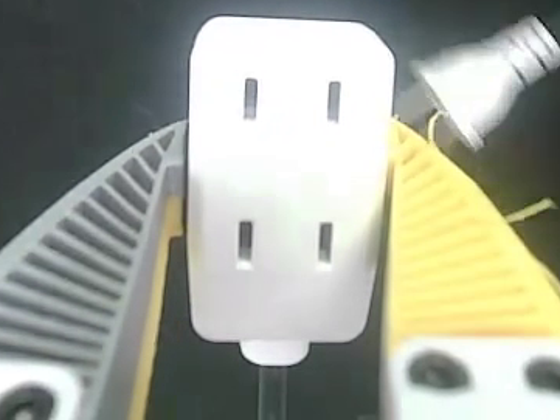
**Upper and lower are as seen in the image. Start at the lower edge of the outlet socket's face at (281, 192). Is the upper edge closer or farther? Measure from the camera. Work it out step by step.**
Normal (right, down, forward): x=-0.03, y=0.40, z=-0.92
Result: closer

